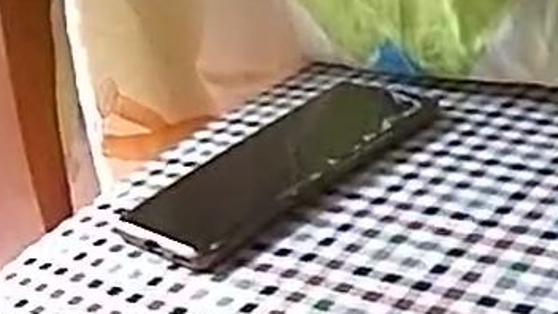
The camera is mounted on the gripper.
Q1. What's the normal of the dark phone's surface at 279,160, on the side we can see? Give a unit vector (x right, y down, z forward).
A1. [-0.21, -0.90, -0.38]

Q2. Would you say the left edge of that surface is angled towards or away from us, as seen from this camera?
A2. away from us

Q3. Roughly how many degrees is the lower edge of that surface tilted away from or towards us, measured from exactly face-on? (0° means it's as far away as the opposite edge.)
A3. 67 degrees towards us

